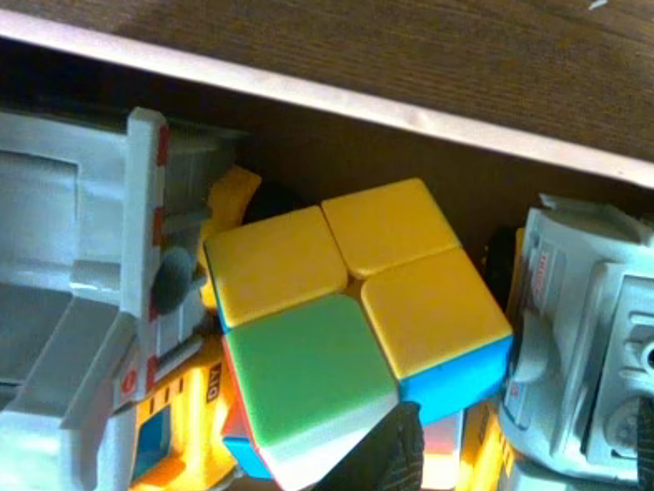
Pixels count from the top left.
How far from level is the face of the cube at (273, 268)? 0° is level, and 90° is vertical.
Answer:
45°.
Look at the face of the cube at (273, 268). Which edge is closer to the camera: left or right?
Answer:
Right.
